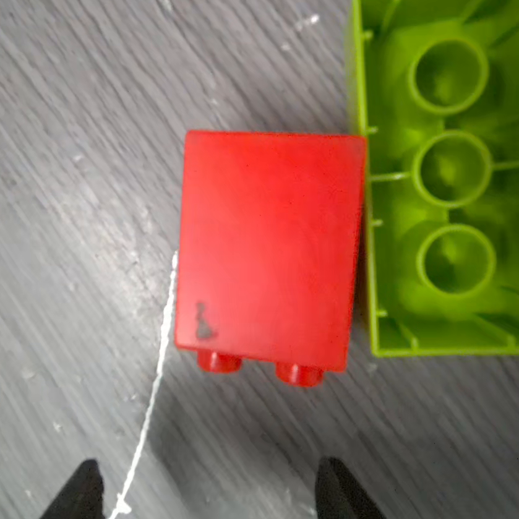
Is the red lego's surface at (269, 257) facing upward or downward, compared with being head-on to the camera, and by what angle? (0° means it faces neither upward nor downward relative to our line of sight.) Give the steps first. Normal (right, down, forward): (-0.11, 0.12, -0.99)
Result: 7° down
